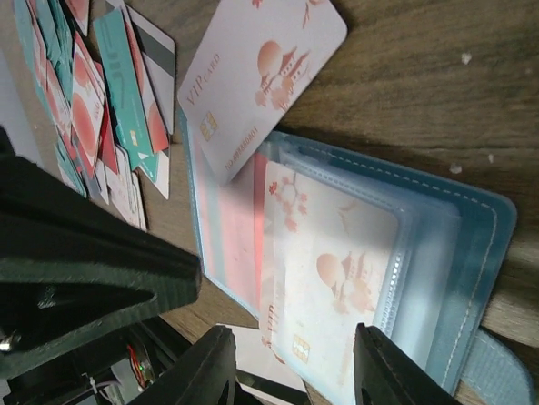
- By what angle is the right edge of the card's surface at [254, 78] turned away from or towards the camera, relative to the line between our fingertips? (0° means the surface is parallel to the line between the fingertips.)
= Towards by 41°
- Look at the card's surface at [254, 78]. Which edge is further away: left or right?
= Left
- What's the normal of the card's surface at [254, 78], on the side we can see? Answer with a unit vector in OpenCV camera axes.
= (-0.71, 0.15, -0.69)
